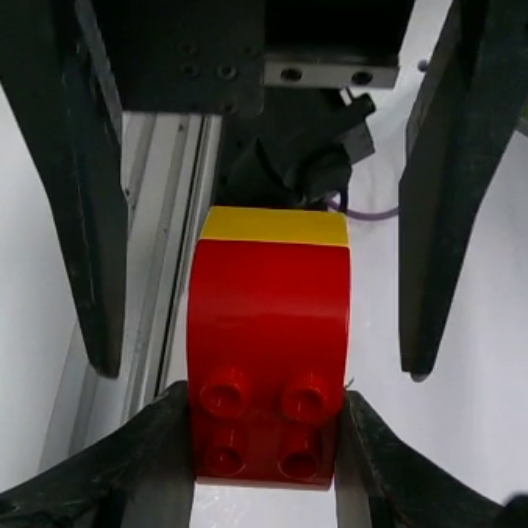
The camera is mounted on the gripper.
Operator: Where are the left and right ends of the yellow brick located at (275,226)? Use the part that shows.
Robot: (201,221) and (348,231)
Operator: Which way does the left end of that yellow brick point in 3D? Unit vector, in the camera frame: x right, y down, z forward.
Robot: (-1.00, -0.07, 0.03)
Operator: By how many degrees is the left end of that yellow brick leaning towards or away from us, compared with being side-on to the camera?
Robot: Away from us by 1°.
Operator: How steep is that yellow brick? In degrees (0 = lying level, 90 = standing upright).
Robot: 28°.
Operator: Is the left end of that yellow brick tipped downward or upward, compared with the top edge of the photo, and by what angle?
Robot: Upward by 4°.
